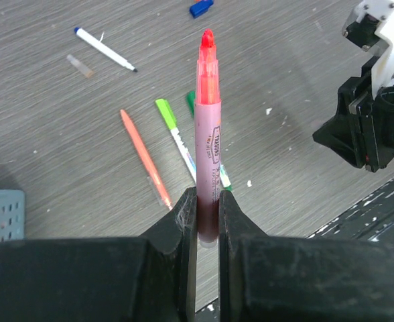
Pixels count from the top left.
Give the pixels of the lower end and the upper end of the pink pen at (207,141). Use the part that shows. (207,247) and (207,29)
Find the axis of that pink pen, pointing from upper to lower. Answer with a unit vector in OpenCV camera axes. (0.02, 0.88, 0.48)
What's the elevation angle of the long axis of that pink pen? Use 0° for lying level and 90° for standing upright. 28°.
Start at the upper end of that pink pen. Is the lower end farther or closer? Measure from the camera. Farther.
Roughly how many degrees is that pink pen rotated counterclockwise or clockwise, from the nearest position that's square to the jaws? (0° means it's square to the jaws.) CCW by 1°.
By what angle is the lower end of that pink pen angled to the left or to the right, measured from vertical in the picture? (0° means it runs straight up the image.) 0°.
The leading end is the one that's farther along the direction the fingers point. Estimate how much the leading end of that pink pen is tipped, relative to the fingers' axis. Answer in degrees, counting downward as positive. -68
